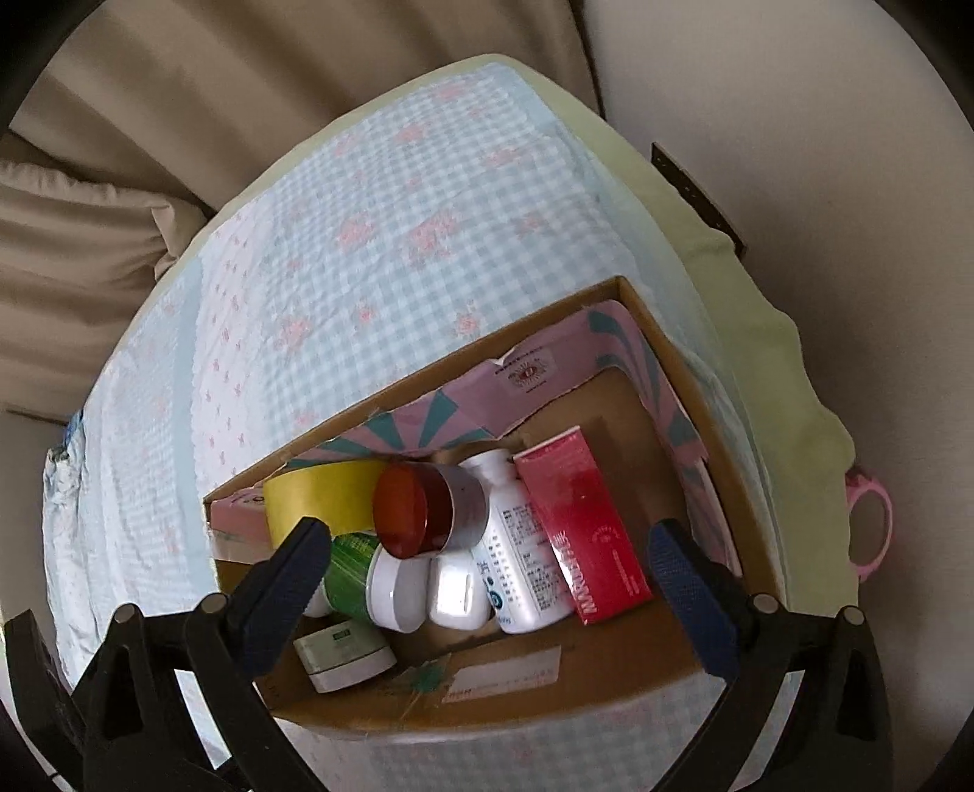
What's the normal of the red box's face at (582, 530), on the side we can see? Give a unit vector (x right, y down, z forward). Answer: x=-0.35, y=-0.23, z=-0.91
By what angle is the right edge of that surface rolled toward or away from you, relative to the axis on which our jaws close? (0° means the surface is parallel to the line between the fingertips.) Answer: toward me by 20°
